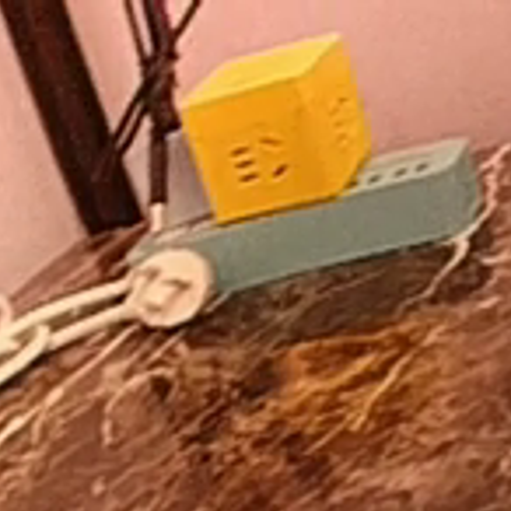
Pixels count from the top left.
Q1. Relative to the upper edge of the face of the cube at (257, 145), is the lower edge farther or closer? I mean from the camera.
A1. Farther.

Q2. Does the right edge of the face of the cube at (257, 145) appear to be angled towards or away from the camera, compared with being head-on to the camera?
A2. Towards the camera.

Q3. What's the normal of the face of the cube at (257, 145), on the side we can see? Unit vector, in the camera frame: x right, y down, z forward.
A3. [-0.26, 0.43, -0.86]

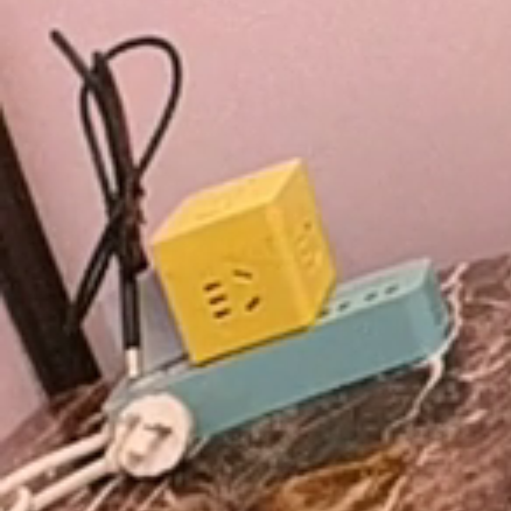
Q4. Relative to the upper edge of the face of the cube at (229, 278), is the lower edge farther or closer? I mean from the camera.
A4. Farther.

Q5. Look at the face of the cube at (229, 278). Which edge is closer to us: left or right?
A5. The right edge.

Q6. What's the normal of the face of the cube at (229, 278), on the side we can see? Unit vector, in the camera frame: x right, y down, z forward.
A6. [-0.20, 0.32, -0.92]

